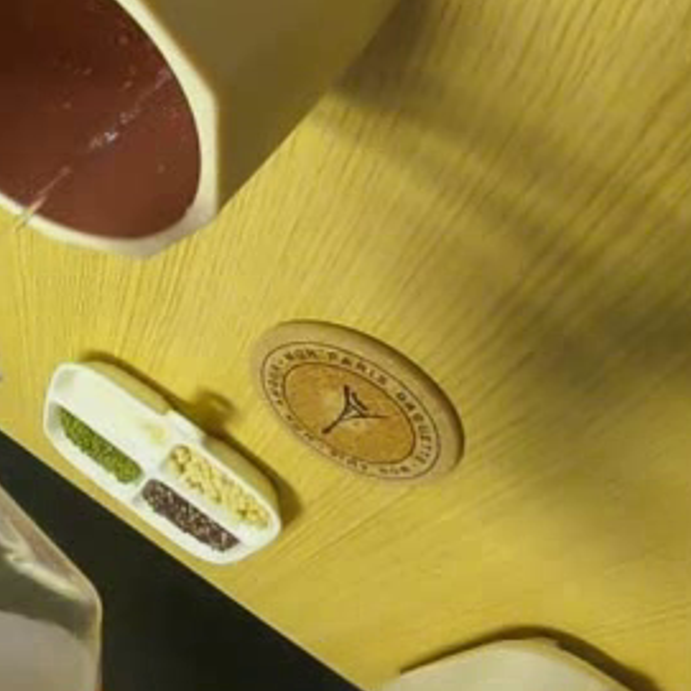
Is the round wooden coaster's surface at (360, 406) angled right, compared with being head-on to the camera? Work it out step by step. Normal (right, down, forward): [-0.49, 0.66, -0.57]
Result: no
